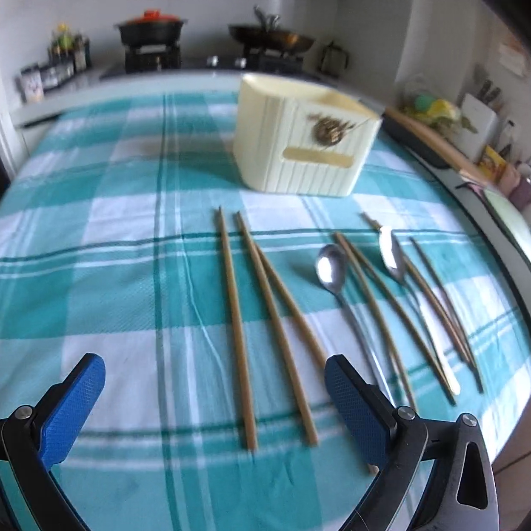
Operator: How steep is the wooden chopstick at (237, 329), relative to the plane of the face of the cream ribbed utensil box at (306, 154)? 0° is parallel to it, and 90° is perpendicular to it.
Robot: 89 deg
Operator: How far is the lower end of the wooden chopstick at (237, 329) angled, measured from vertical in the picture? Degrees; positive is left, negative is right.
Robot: -8
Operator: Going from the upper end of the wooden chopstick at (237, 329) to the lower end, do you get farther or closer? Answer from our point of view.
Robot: Closer
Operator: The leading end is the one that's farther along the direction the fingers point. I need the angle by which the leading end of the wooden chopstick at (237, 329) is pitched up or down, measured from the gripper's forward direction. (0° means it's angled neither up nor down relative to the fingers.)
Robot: 40 deg up
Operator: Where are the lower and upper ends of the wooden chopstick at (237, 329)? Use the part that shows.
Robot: (252, 451) and (220, 207)
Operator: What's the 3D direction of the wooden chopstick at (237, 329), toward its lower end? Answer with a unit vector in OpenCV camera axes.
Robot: (0.19, 0.79, -0.59)
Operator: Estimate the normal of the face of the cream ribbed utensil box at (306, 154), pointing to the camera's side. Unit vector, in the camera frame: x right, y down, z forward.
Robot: (0.21, 0.79, -0.58)
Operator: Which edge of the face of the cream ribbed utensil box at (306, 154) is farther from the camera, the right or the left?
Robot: Right
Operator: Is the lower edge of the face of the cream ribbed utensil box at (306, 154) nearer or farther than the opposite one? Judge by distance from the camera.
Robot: Farther
